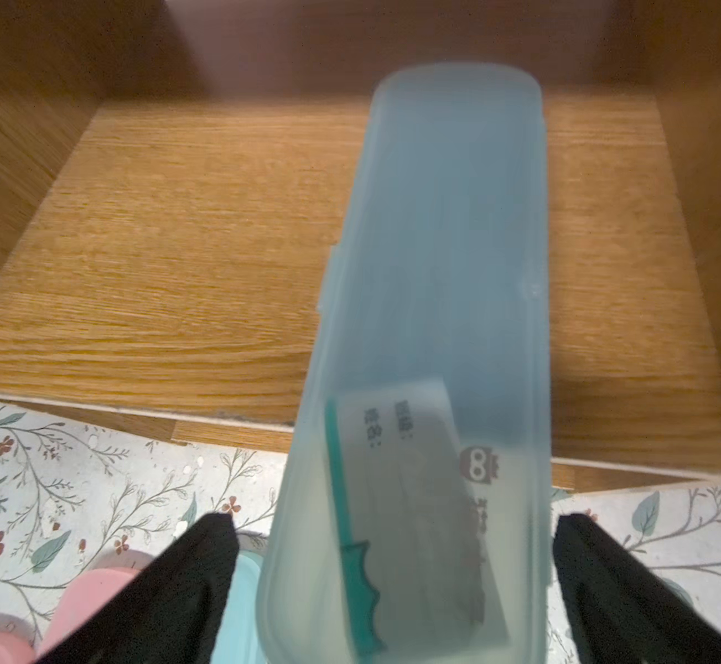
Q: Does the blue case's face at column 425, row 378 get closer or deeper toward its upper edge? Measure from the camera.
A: Deeper.
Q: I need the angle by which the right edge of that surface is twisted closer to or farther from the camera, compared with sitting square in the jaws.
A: 6° closer.
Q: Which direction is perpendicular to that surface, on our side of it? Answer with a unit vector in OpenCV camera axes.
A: (-0.18, -0.40, -0.90)
